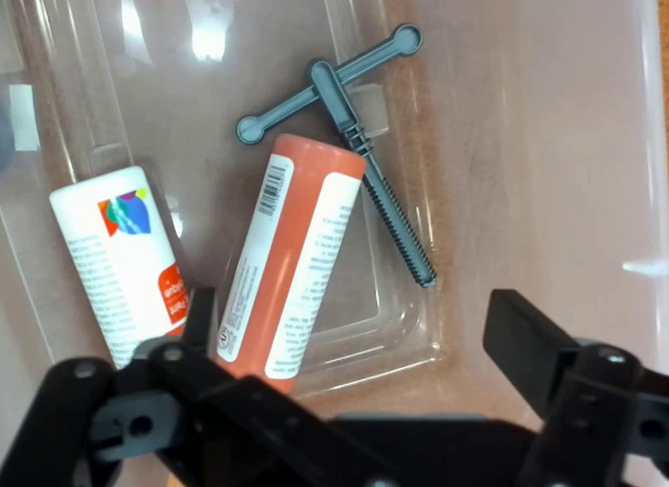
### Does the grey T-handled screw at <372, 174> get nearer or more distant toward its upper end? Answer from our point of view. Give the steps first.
Ends: upper <315, 59>; lower <428, 286>
Axis, lower to upper (right, down, forward): x=-0.45, y=-0.85, z=-0.29
Result: nearer

